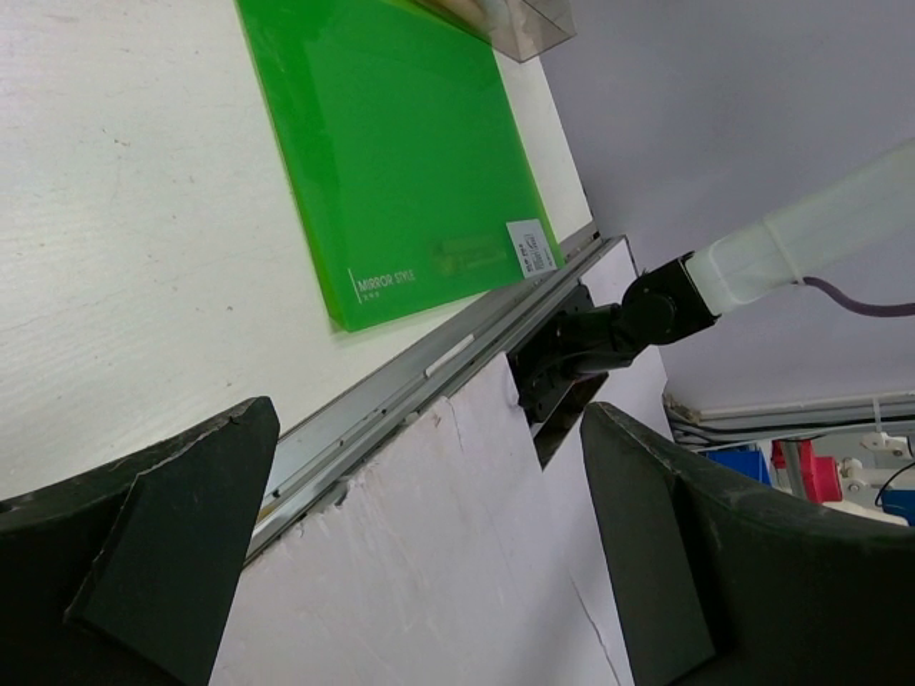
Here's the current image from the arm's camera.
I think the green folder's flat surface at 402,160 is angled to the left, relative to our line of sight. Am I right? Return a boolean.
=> False
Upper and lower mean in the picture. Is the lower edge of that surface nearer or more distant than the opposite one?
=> Nearer
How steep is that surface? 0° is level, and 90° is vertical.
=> 2°
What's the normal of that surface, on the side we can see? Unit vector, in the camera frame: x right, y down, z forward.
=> x=0.78, y=-0.21, z=-0.59
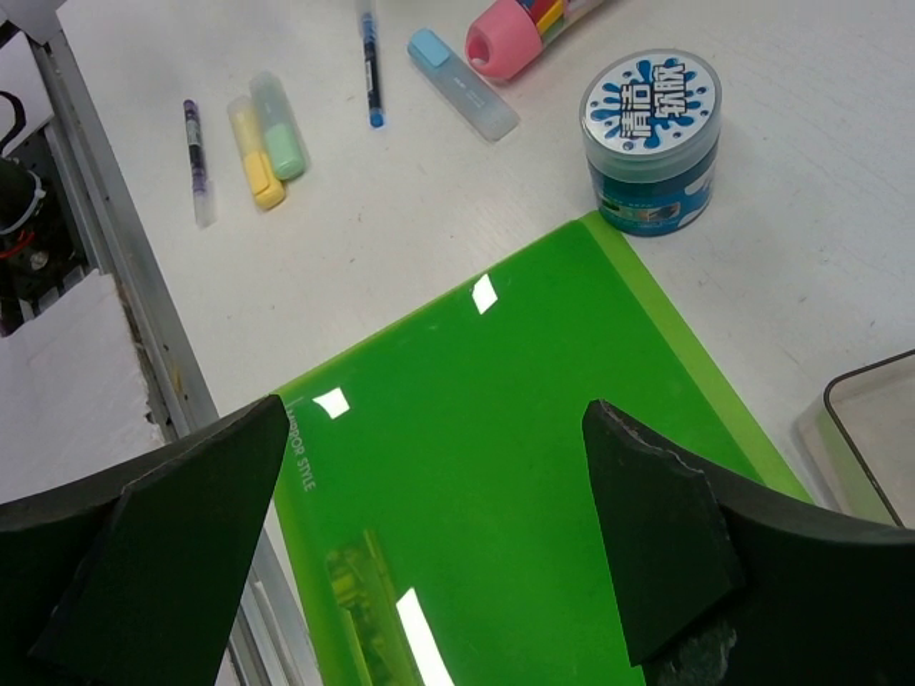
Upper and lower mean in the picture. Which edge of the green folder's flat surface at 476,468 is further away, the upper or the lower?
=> The upper edge
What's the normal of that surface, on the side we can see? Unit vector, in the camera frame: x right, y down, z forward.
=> x=-0.32, y=-0.35, z=-0.88
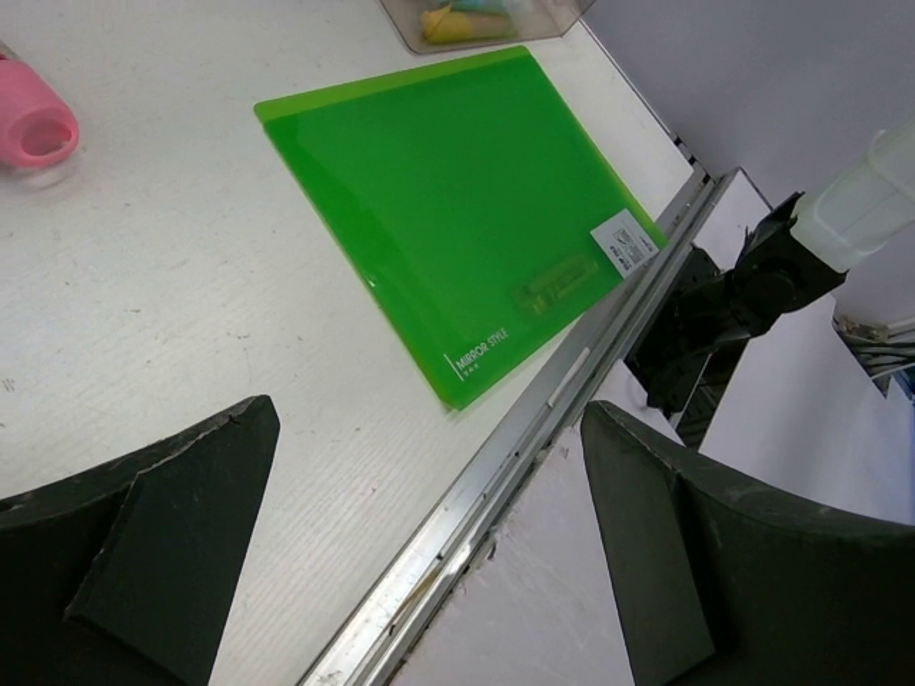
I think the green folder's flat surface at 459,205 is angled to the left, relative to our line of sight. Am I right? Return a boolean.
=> False
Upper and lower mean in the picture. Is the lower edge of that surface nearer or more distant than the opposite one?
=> Nearer
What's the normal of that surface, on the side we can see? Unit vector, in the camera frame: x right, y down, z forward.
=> x=0.50, y=-0.34, z=-0.80
